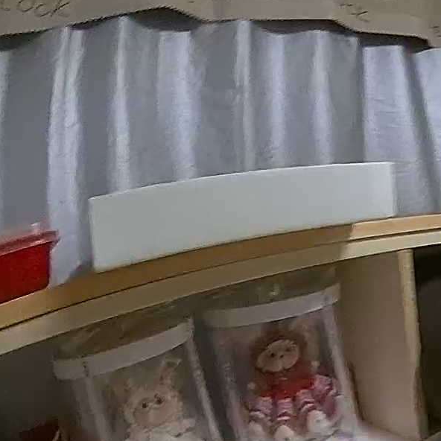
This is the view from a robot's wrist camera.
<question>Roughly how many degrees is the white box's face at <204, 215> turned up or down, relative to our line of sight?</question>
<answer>Down by 2°.</answer>
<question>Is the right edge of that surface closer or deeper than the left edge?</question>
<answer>Deeper.</answer>
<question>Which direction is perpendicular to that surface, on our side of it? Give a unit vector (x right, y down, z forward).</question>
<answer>[0.25, 0.05, -0.97]</answer>
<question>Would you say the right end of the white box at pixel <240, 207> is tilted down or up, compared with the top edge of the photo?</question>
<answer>Up.</answer>
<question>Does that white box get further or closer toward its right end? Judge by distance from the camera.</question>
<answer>Further.</answer>
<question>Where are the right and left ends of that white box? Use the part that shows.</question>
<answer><394, 188> and <91, 241></answer>
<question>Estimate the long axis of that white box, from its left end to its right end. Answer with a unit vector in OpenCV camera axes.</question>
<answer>[0.96, -0.15, 0.26]</answer>
